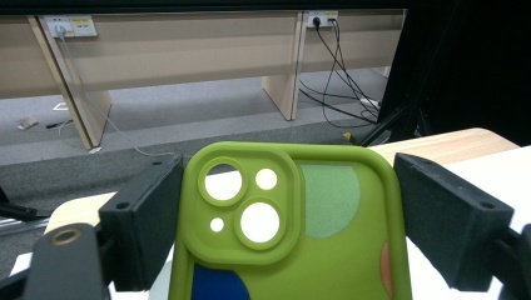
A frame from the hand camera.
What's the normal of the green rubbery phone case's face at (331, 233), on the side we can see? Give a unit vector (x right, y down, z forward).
[0.00, -0.18, -0.98]
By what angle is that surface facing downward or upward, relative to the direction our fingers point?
28° upward
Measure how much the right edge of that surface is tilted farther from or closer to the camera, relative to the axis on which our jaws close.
0°
